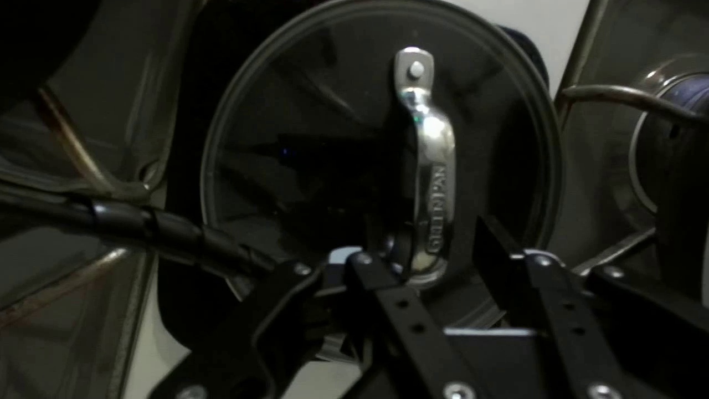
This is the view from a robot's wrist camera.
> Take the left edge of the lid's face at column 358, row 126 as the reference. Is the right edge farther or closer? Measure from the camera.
Farther.
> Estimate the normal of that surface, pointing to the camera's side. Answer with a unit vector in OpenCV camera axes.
(0.16, 0.21, -0.97)
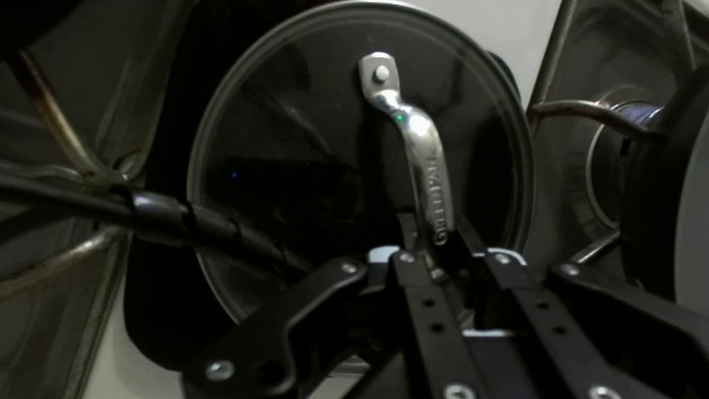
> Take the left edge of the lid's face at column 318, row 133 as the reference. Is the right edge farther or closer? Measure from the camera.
Farther.
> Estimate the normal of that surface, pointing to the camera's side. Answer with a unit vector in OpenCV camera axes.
(0.32, 0.11, -0.94)
